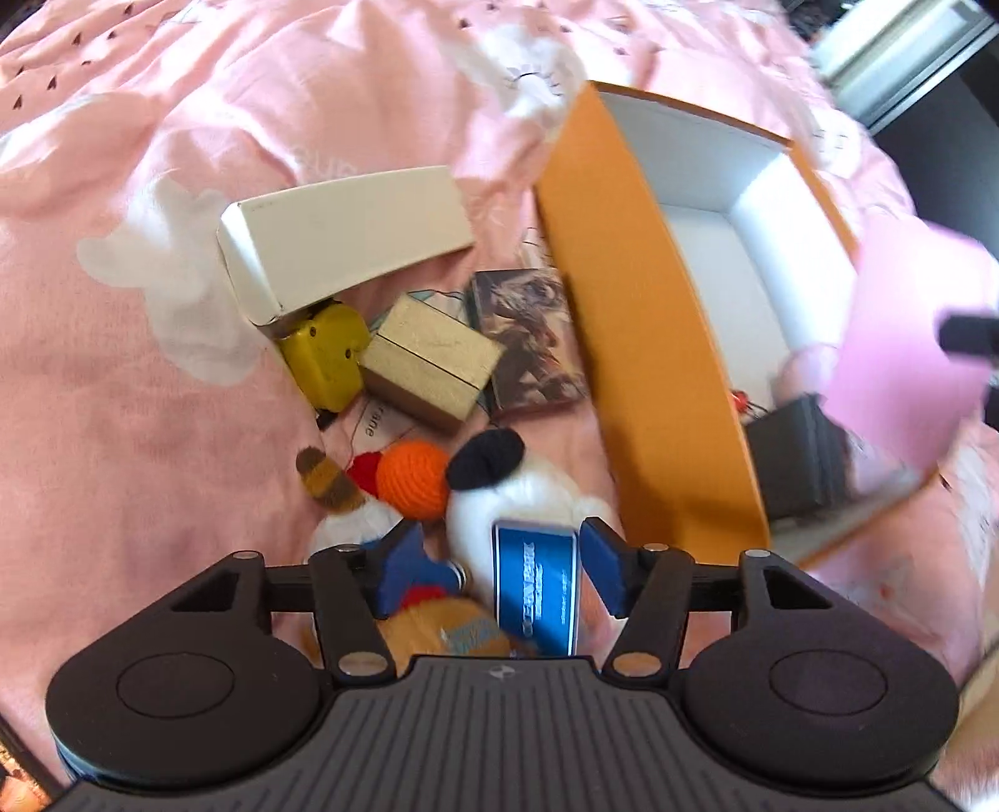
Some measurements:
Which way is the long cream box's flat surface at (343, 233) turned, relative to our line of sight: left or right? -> Right.
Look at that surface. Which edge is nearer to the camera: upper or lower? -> The lower edge.
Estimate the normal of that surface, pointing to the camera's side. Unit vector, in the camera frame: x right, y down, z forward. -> x=0.77, y=-0.10, z=-0.63
